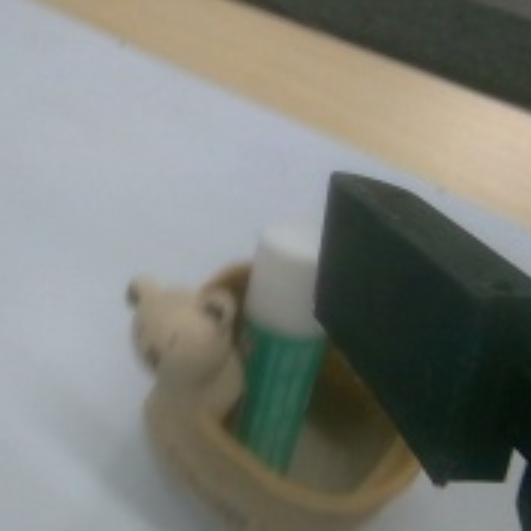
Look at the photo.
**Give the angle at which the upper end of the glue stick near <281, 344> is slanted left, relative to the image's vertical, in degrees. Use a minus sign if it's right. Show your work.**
Ends: upper <290, 226>; lower <270, 471>
Result: -5

